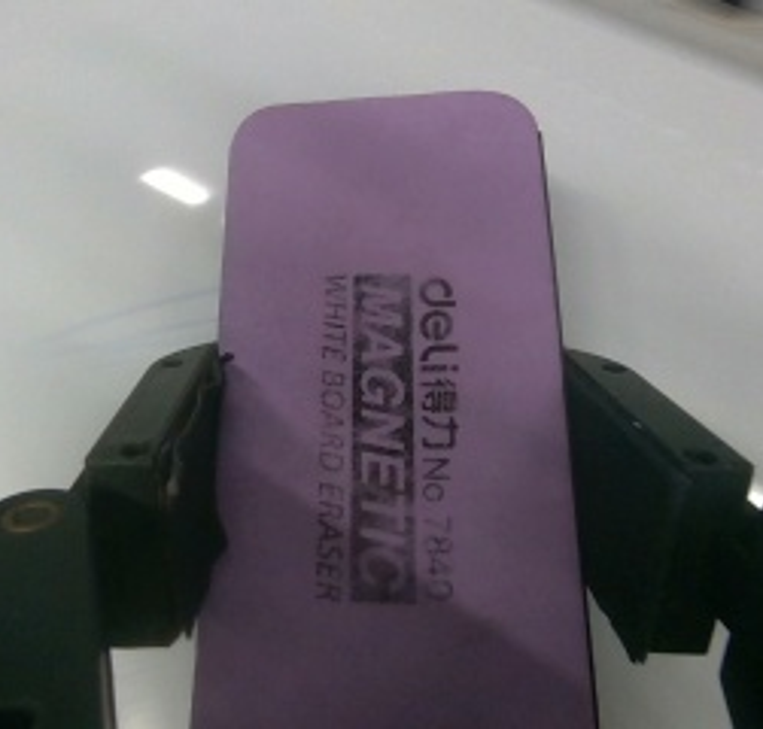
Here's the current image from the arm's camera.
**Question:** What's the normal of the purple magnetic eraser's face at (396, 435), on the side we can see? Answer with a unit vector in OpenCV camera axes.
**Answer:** [-0.02, -0.23, -0.97]

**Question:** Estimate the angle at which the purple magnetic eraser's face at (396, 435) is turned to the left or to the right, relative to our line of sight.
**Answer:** 0°

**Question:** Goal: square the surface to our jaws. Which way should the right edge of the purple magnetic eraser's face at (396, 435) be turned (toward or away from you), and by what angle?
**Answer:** turn it 7° away from me

